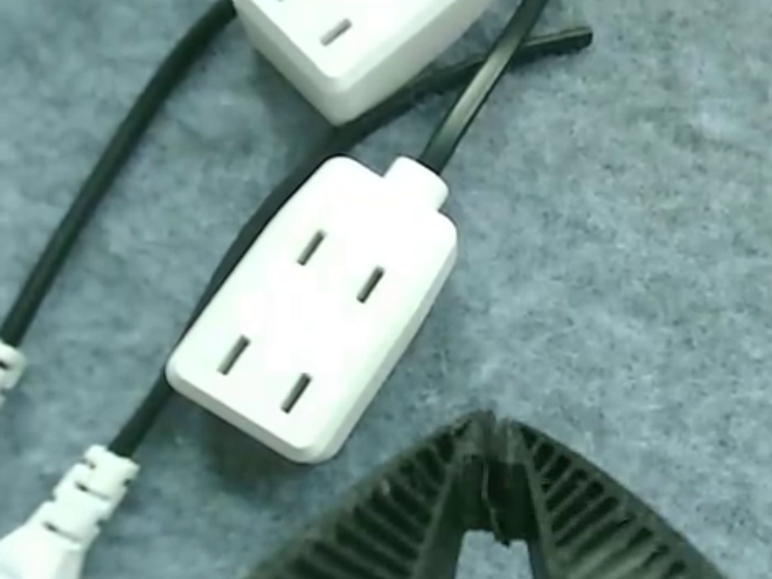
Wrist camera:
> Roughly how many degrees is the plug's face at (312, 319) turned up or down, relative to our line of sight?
up by 12 degrees
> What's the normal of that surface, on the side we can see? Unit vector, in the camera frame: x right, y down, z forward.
x=-0.04, y=-0.24, z=-0.97
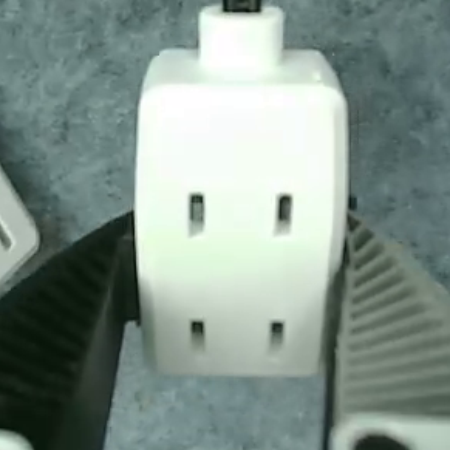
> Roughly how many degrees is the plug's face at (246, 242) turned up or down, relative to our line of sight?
down by 28 degrees
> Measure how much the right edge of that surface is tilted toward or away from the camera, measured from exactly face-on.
toward by 1 degree
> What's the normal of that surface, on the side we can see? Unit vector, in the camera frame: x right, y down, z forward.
x=-0.04, y=0.45, z=-0.89
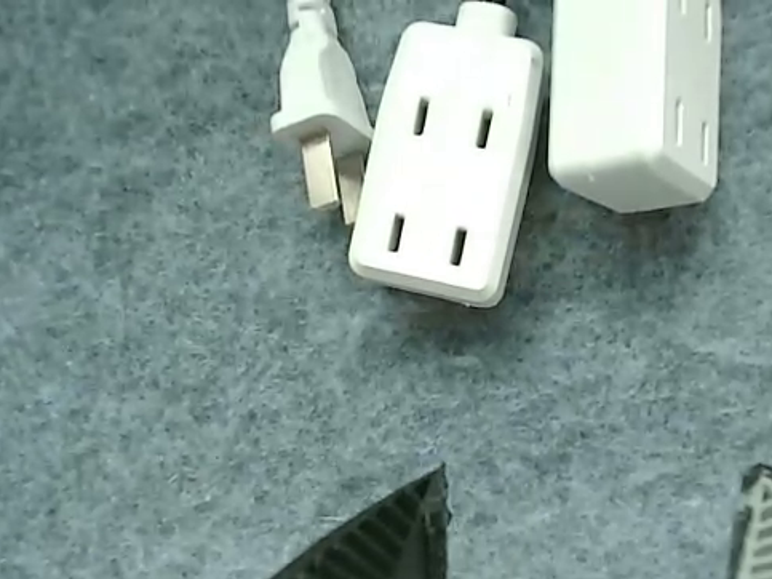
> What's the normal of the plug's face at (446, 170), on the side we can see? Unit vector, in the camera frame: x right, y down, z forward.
x=-0.24, y=-0.10, z=-0.96
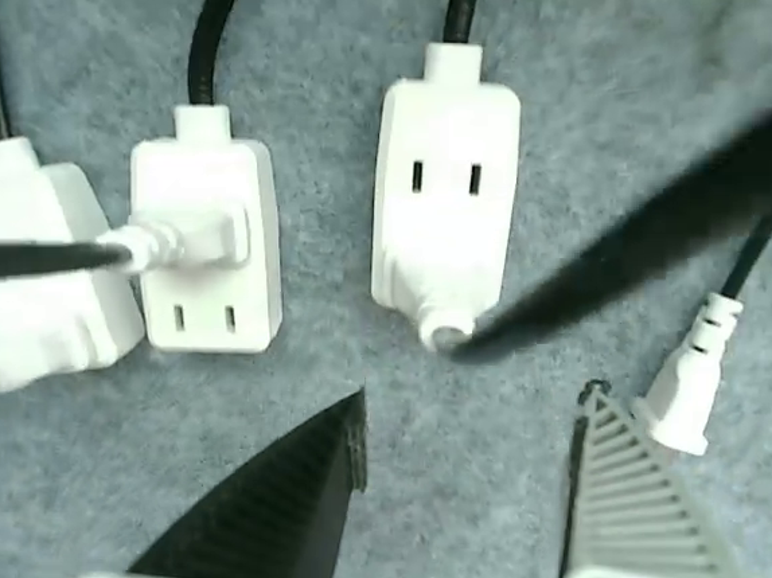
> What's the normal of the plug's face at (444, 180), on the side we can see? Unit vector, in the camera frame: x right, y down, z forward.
x=0.02, y=0.28, z=-0.96
